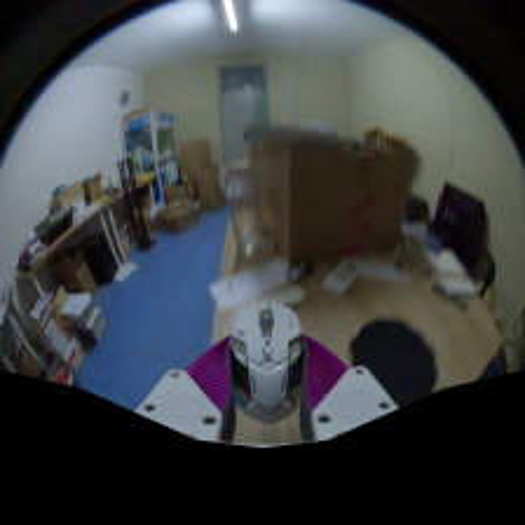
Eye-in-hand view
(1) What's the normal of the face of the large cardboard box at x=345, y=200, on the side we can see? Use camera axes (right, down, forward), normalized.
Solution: x=0.20, y=0.56, z=-0.80
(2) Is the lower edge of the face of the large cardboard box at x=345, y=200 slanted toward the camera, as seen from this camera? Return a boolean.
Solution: false
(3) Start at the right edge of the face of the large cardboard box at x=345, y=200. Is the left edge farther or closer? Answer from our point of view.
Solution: closer
